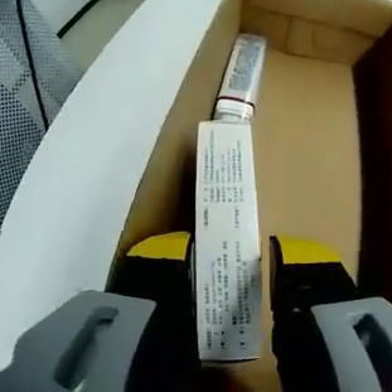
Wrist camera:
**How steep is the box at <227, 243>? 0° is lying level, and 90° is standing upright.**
4 degrees

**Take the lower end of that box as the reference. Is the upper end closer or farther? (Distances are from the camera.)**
farther

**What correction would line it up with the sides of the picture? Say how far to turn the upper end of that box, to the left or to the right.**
turn it 1 degree right

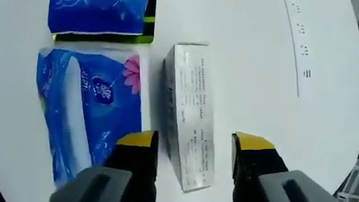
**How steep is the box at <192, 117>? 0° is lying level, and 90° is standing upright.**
1 degree

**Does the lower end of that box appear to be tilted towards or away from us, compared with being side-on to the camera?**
away

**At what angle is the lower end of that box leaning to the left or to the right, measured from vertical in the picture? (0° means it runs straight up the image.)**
3 degrees right

